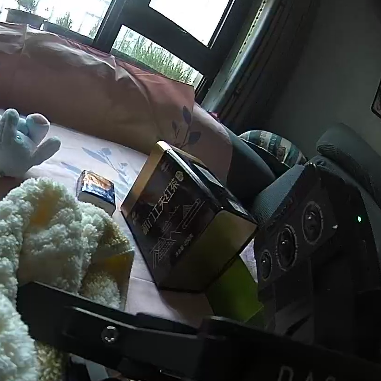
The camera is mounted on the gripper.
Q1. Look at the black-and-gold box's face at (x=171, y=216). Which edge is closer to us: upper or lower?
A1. lower

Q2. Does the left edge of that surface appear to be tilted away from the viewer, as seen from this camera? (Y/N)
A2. Y

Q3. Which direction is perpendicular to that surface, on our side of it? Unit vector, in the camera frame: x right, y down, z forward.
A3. (-0.66, -0.25, -0.71)

